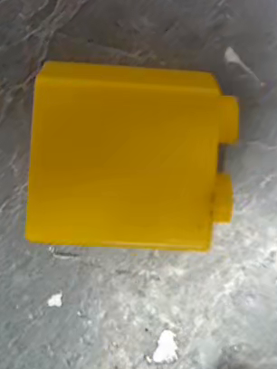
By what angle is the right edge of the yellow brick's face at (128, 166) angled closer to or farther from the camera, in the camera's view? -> 0°
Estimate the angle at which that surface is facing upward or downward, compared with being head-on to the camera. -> 20° downward
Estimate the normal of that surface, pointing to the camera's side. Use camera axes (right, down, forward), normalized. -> x=0.02, y=0.36, z=-0.93
